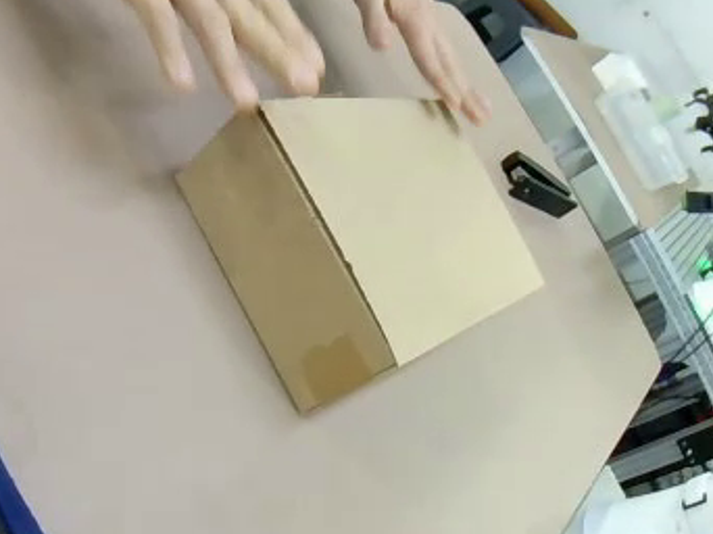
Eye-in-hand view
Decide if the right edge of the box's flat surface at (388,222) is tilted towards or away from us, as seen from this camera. away
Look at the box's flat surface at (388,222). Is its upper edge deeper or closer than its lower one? deeper
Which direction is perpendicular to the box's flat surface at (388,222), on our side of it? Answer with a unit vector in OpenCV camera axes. (0.67, -0.49, -0.56)
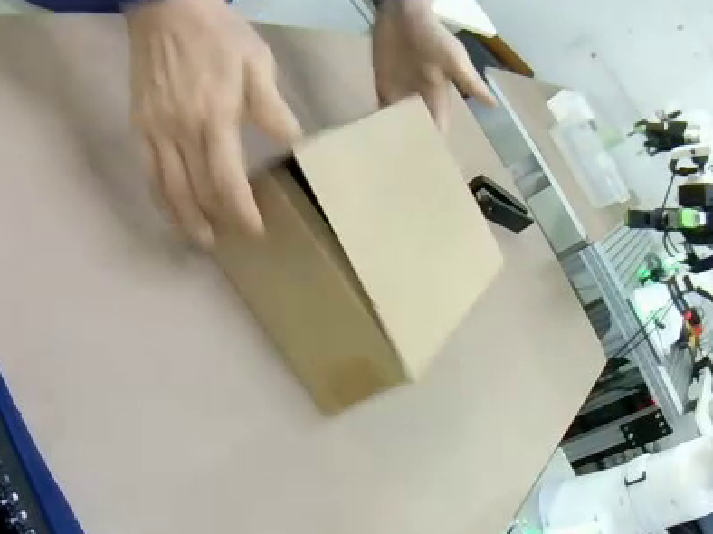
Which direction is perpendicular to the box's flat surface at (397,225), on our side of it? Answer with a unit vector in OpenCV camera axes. (0.75, -0.25, -0.61)
